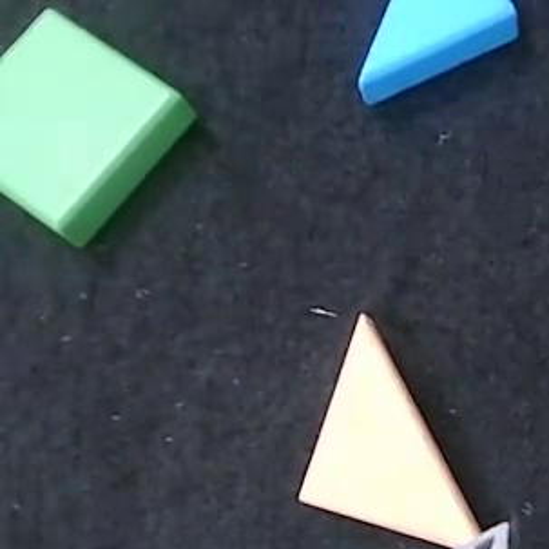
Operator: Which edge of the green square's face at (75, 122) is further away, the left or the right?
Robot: left
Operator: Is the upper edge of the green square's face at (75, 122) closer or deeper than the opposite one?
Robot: deeper
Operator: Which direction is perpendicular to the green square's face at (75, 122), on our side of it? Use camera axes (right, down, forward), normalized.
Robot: [-0.32, -0.36, -0.88]
